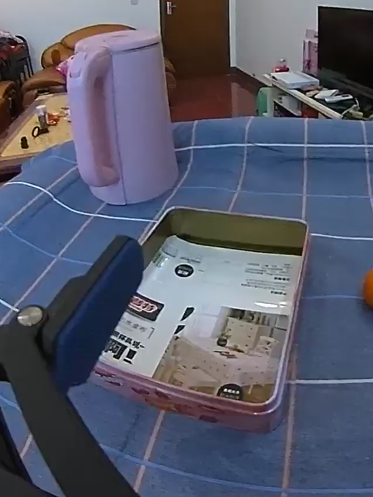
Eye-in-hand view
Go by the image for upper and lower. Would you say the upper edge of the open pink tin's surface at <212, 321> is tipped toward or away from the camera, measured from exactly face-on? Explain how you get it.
Normal (right, down, forward): (-0.11, -0.77, -0.63)
Result: away from the camera
